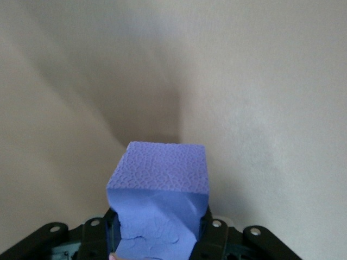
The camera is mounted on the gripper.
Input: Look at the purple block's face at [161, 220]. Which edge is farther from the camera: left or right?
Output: The left edge.
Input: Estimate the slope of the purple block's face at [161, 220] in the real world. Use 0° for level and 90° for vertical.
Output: 2°.
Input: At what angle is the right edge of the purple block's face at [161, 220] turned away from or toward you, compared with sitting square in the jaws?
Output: 5° toward me.
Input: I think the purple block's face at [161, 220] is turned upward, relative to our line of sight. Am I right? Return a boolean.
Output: False
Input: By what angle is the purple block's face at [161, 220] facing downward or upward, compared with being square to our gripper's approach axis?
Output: 19° downward.
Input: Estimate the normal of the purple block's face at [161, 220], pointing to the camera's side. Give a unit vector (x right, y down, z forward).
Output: x=-0.10, y=0.40, z=-0.91
